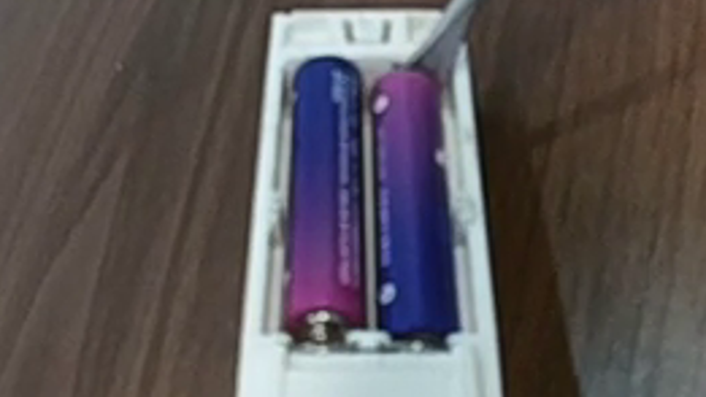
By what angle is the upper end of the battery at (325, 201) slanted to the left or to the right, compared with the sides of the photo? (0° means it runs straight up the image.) 0 degrees
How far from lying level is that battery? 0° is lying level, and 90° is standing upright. 5 degrees
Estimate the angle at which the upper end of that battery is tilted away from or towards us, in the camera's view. 38 degrees away
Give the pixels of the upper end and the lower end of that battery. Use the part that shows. (325, 57) and (325, 344)
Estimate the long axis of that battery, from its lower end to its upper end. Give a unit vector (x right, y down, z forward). x=-0.02, y=-0.79, z=0.61
